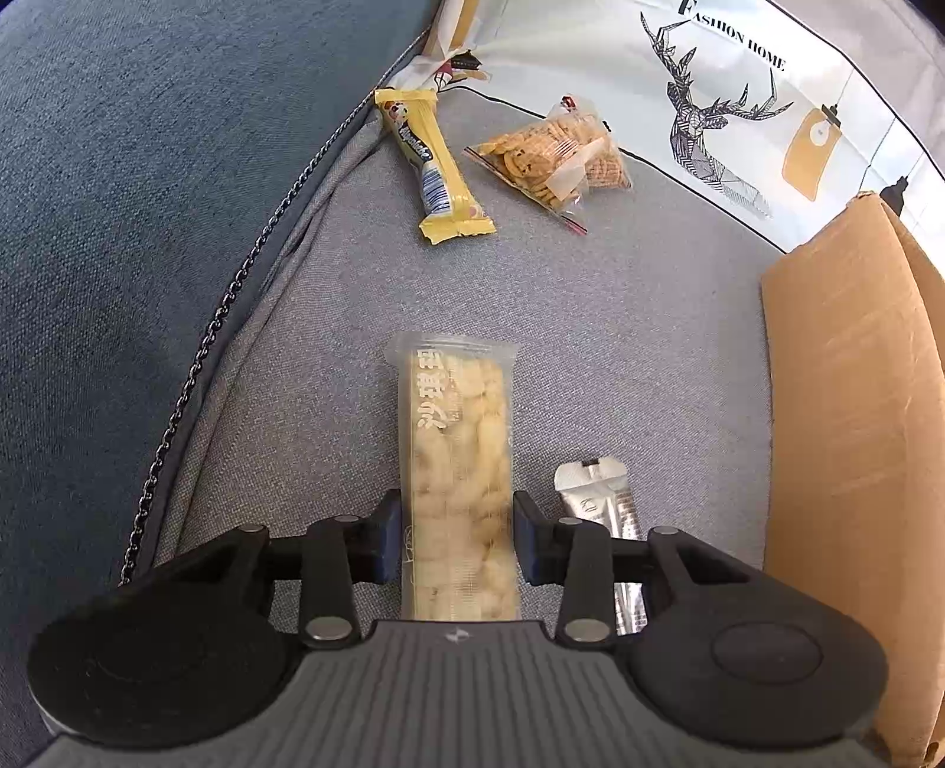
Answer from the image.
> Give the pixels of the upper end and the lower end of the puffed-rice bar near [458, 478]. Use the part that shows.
[456, 332] and [459, 623]
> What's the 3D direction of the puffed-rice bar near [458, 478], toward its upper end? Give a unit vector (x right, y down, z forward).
(-0.02, -0.92, 0.40)
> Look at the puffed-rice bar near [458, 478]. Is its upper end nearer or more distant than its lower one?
More distant
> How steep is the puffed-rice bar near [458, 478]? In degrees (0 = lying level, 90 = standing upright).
2 deg
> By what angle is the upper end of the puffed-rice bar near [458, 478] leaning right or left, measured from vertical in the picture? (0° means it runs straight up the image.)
Left by 1 deg
